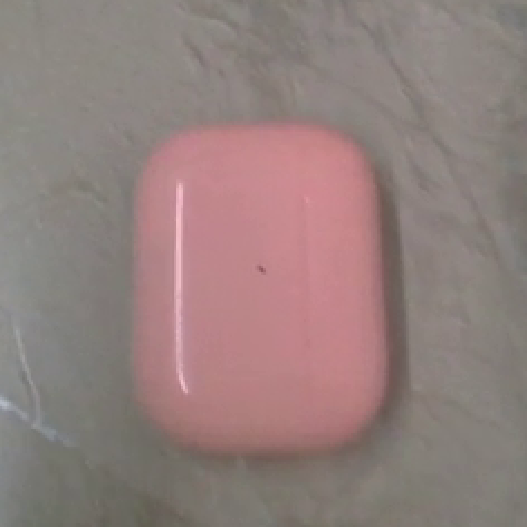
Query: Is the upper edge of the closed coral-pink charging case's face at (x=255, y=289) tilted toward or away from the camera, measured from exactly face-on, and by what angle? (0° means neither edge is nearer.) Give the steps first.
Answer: Normal (right, down, forward): [0.09, -0.18, -0.98]
Result: Away by 9°
